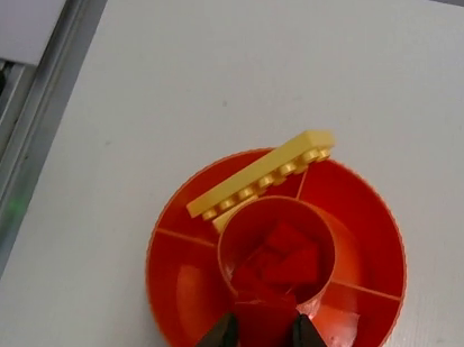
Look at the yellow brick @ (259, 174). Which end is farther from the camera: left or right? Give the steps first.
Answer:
Ends: right (332, 136); left (188, 211)
Axis, left to right (right, down, forward): [0.77, -0.41, -0.50]
Result: The left end
